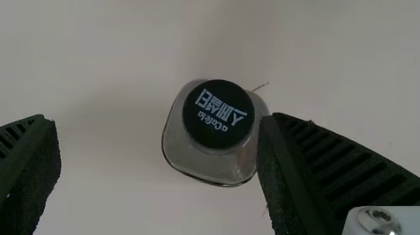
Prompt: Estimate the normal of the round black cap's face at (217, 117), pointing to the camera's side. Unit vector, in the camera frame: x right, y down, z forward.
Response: [0.02, -0.19, -0.98]

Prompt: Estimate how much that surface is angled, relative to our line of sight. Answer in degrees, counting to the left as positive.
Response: -3

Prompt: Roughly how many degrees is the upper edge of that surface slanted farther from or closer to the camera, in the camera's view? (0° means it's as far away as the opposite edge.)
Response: 11° farther from the camera

